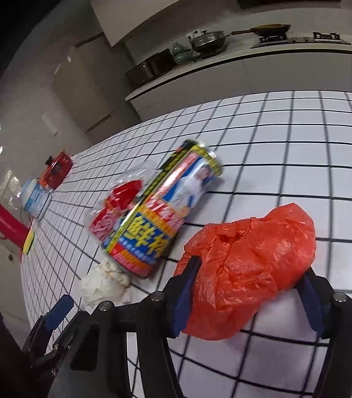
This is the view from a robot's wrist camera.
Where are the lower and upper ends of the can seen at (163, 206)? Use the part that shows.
(124, 268) and (208, 147)

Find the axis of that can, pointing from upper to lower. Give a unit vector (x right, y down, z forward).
x=-0.58, y=0.80, z=-0.16

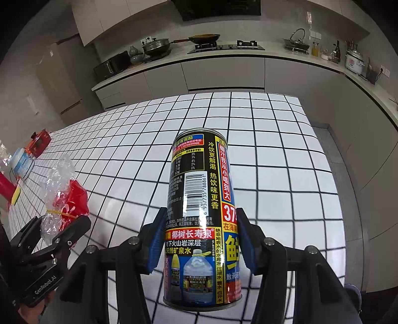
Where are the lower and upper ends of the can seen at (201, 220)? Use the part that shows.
(203, 311) and (200, 128)

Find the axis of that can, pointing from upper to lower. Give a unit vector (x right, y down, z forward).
x=0.01, y=0.82, z=-0.57

